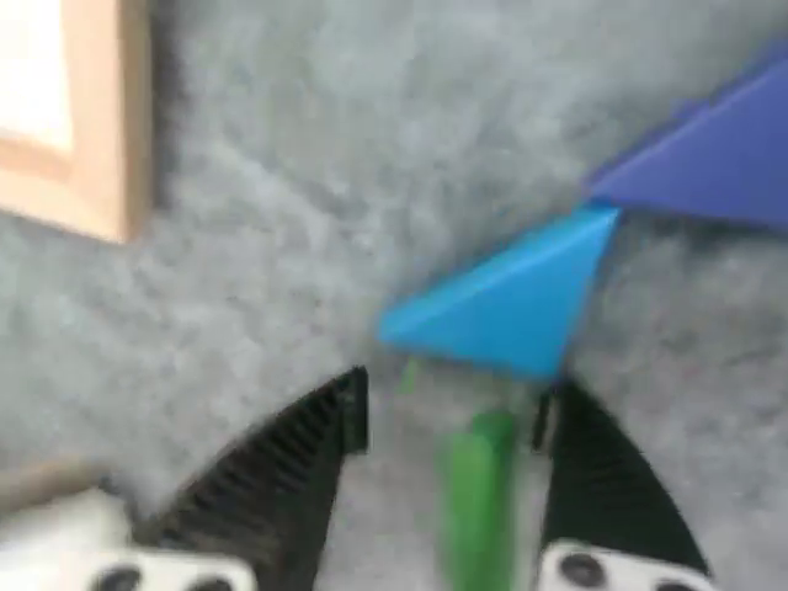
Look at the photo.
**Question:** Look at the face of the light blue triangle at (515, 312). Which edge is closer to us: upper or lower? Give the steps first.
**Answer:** Normal (right, down, forward): [-0.16, 0.55, -0.82]
Result: Upper.

